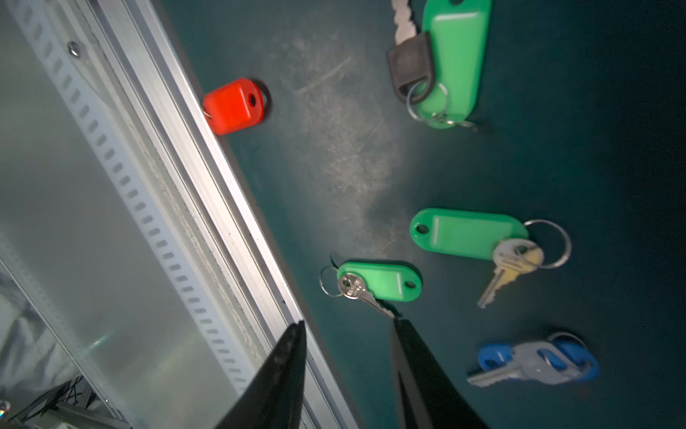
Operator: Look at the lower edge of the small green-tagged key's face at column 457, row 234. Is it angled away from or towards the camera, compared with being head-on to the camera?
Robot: Away
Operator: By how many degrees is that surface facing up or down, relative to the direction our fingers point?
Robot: 3° up
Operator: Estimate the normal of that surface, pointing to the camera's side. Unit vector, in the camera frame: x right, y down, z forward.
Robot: [-0.36, 0.40, -0.85]
